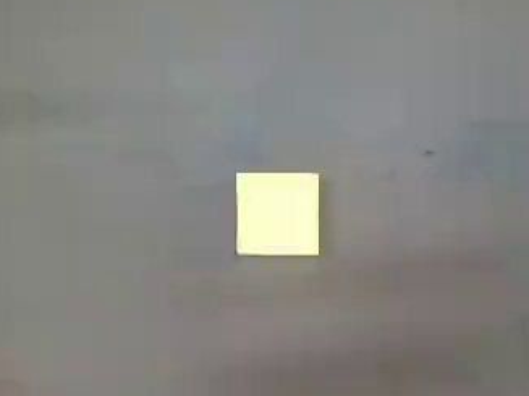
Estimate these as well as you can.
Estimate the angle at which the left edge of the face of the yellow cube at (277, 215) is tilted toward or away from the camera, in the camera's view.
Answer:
3° away from the camera
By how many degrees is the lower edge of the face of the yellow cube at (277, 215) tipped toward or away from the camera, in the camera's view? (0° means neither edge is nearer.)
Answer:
2° away from the camera
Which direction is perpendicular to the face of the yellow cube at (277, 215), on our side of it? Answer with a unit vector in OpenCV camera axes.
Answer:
[-0.07, 0.01, -1.00]
